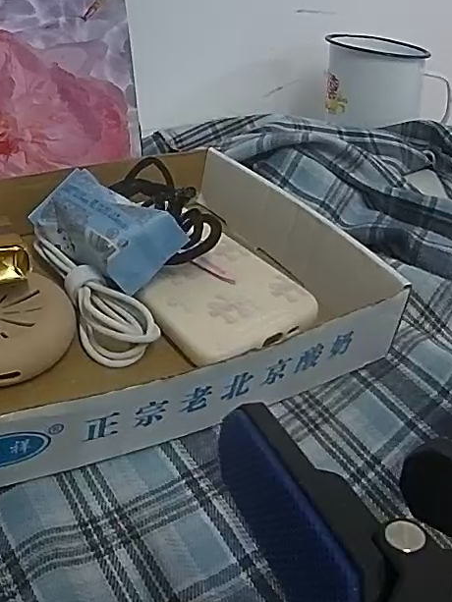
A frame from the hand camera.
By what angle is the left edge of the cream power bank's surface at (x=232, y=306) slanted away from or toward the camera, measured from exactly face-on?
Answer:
Toward by 5 deg.
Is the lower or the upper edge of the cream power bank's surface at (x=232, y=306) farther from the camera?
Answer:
Upper.
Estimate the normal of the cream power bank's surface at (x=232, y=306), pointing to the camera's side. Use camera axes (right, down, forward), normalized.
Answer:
(0.05, -0.80, -0.59)
